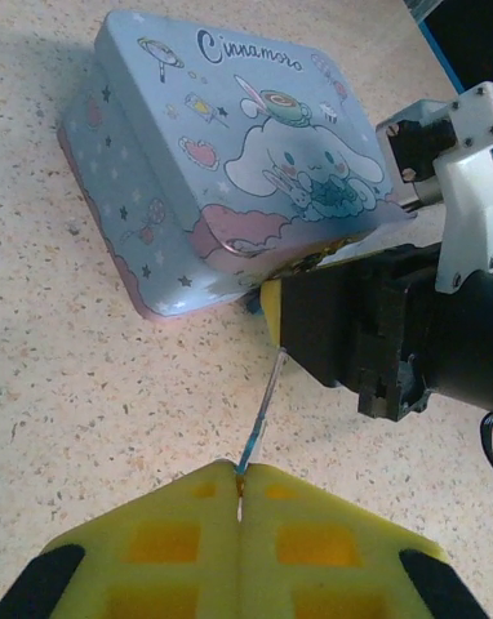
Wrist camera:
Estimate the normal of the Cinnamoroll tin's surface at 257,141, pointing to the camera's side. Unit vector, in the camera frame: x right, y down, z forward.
(0.57, -0.41, -0.72)
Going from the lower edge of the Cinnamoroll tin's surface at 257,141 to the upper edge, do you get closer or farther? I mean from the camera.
farther
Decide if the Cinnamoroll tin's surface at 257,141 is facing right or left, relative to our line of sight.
right
